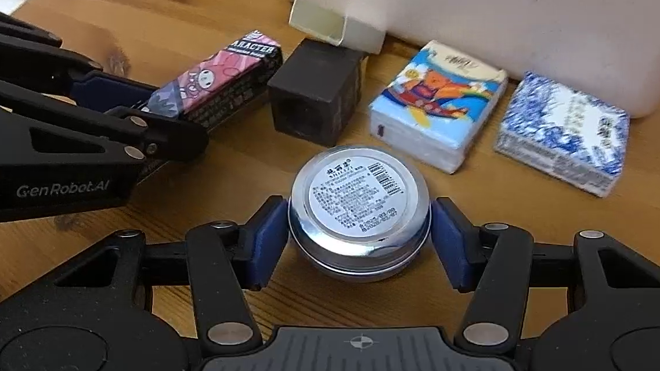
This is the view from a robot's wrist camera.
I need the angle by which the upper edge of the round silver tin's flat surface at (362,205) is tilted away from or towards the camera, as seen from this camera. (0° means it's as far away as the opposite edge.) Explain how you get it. Normal (right, down, forward): [-0.04, -0.54, -0.84]
Result: Away from the camera by 30 degrees.
